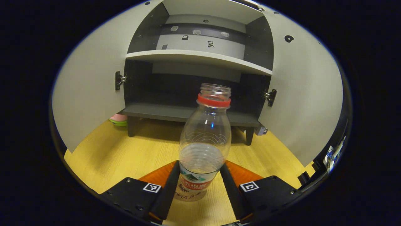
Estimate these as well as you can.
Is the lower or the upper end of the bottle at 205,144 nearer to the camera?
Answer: The upper end
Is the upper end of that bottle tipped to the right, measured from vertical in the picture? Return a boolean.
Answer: True
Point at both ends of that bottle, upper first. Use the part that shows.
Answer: 216,84 and 190,202
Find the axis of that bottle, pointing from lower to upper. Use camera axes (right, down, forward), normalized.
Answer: x=0.15, y=-0.98, z=-0.15
